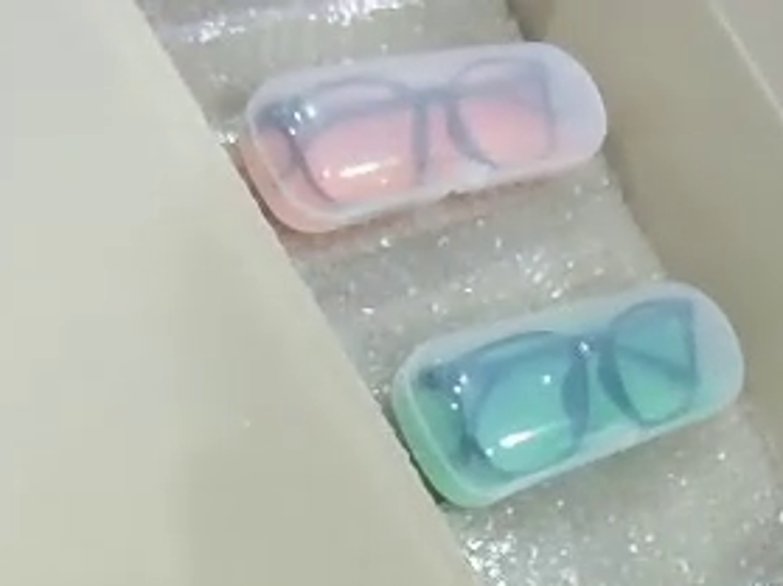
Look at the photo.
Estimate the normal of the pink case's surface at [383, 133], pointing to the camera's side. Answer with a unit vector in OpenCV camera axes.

x=0.53, y=-0.23, z=-0.82

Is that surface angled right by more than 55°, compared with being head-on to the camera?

No

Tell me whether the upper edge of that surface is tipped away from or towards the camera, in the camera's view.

Away from the camera

